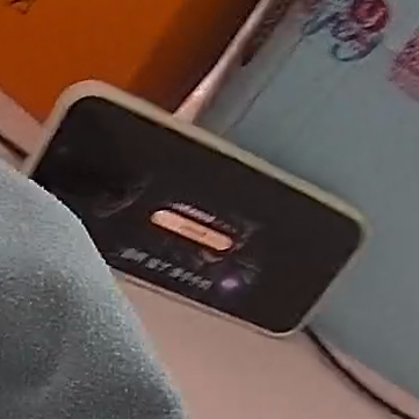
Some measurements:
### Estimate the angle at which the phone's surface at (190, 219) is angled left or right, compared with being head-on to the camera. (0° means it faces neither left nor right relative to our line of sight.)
Right by 12°

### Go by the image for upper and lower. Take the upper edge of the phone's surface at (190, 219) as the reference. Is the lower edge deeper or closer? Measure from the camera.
Deeper

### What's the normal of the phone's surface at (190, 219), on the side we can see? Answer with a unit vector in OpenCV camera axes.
(0.19, 0.49, -0.85)

